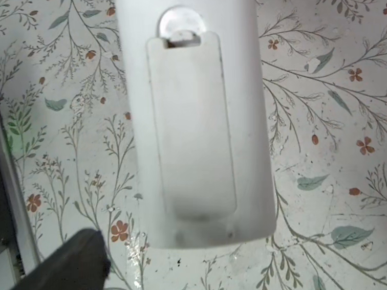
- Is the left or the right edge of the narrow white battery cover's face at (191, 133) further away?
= Left.
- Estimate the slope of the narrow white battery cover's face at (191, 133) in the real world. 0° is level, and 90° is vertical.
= 36°.
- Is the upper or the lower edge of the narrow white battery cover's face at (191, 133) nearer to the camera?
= Upper.
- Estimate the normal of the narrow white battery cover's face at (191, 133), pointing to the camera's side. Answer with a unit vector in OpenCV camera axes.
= (-0.27, 0.31, -0.91)
